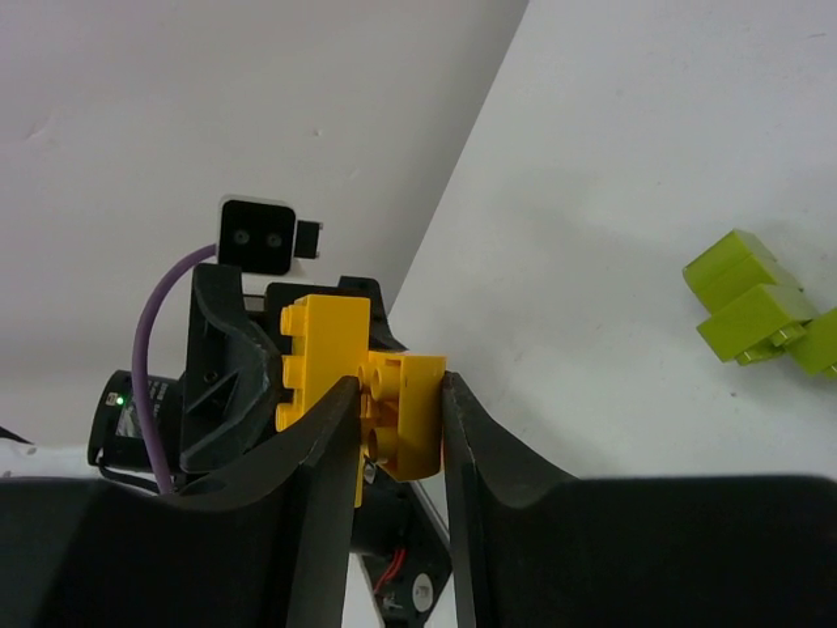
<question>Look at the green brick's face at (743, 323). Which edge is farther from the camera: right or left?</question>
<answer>Left.</answer>
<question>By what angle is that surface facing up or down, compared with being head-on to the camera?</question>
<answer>2° up.</answer>
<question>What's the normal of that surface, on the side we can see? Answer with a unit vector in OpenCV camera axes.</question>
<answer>[-0.78, -0.04, -0.62]</answer>
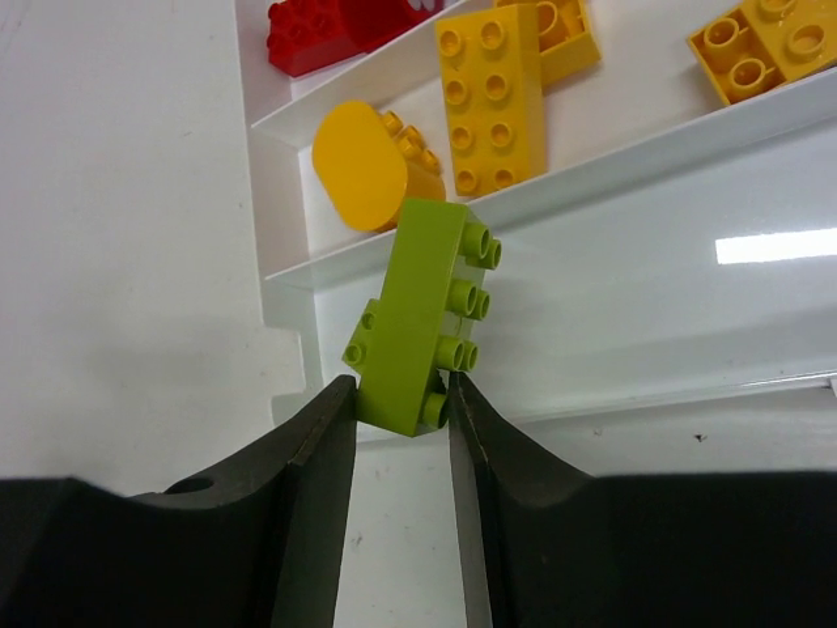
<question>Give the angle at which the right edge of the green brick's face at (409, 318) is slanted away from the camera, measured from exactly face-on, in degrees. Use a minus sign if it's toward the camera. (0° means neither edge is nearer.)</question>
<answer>-20</answer>
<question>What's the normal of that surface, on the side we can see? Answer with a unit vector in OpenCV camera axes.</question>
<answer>[-0.32, -0.16, -0.93]</answer>
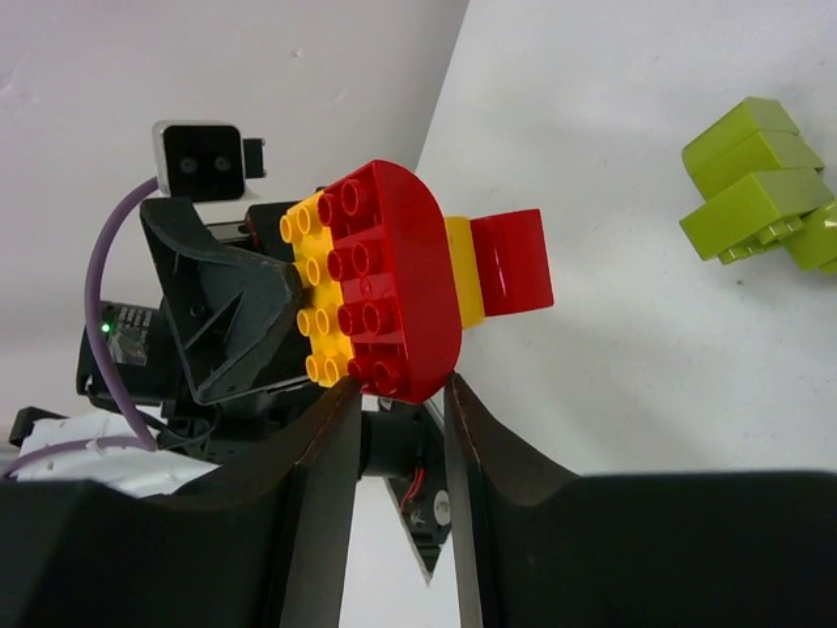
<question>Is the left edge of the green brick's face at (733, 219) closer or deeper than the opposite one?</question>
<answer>Deeper.</answer>
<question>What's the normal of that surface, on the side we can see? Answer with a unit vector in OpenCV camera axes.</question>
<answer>[-0.83, 0.14, -0.54]</answer>
